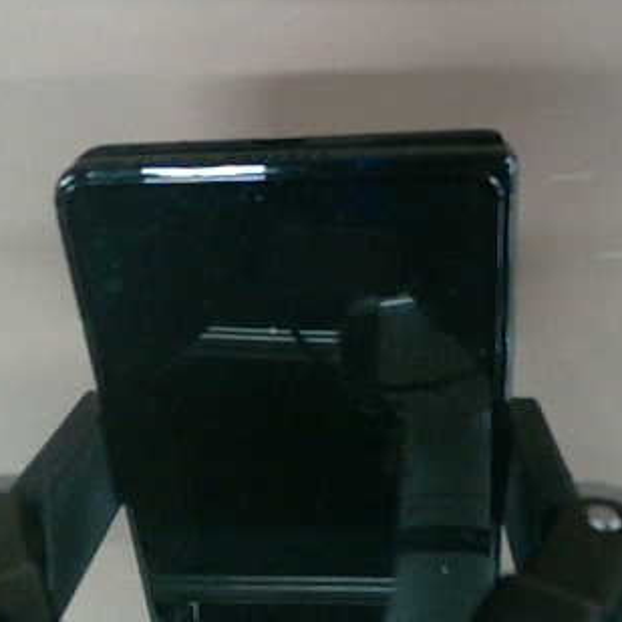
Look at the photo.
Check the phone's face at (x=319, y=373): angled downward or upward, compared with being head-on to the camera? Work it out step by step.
Normal (right, down, forward): (-0.09, 0.53, -0.84)
Result: downward

